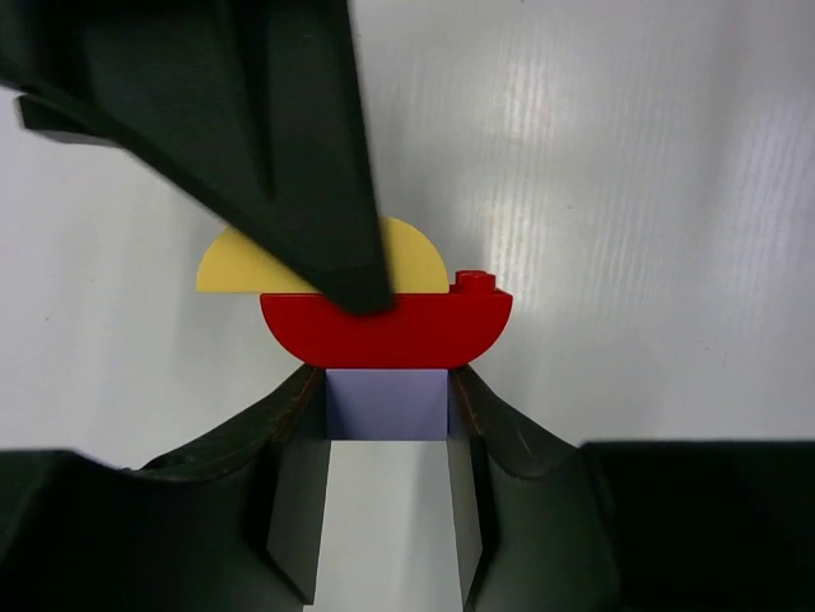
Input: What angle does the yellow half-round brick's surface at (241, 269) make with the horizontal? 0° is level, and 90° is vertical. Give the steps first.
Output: Normal (right, down, forward): x=-0.02, y=0.16, z=-0.99
Up: x=-0.25, y=-0.04, z=-0.97
Result: 18 degrees
